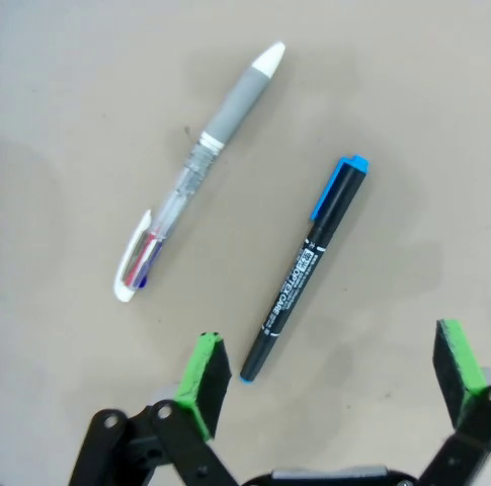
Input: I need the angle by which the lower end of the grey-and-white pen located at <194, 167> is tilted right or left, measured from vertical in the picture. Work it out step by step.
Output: Ends: lower <118, 299>; upper <285, 45>
Result: 33° left
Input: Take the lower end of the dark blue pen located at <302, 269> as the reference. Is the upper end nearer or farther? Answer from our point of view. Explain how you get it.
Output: Ends: upper <358, 156>; lower <247, 382>
Axis, lower to upper (right, down, forward): [0.38, -0.88, -0.29]
Result: nearer
